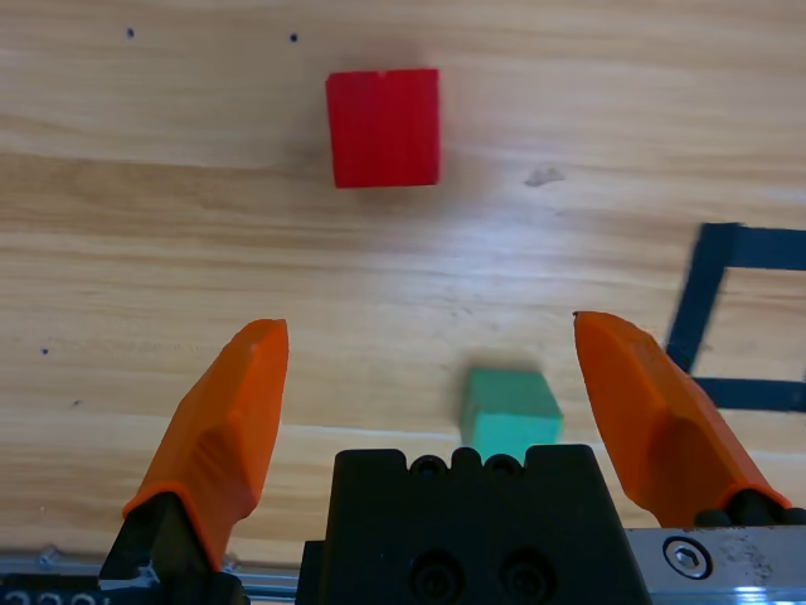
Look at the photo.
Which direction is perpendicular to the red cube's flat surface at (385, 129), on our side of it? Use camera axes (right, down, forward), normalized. (-0.01, 0.41, -0.91)
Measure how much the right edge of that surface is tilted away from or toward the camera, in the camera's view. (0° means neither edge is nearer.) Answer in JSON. {"direction": "toward", "degrees": 2}
